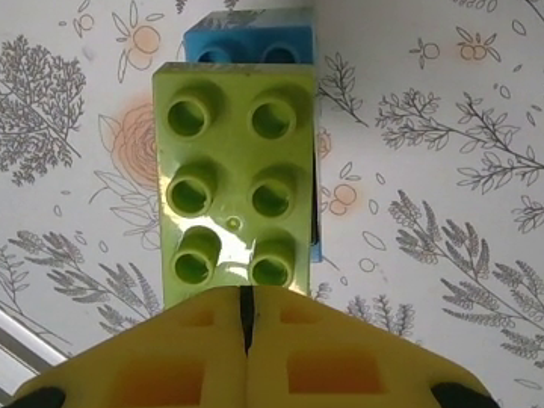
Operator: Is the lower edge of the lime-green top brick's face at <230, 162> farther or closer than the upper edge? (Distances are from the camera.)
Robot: Farther
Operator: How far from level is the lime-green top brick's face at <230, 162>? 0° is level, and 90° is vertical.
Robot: 7°
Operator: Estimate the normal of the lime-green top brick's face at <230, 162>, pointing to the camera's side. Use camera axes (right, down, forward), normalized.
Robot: [-0.05, 0.34, -0.94]
